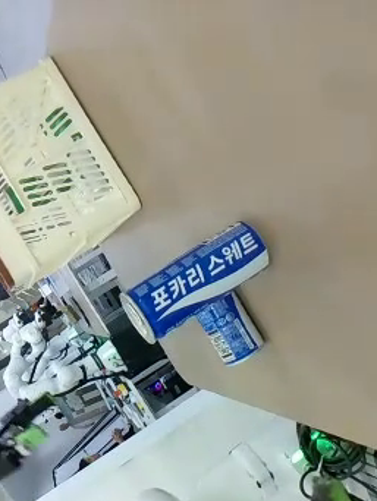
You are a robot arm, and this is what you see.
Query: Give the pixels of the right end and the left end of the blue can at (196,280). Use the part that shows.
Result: (261,238) and (132,322)
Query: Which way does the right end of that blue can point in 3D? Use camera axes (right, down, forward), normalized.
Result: x=0.81, y=-0.51, z=0.30
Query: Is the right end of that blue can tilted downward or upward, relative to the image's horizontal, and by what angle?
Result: Upward by 33°
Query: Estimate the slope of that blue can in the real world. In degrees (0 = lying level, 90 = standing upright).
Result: 88°
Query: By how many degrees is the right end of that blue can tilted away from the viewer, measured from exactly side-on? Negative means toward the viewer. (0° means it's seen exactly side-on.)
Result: 17
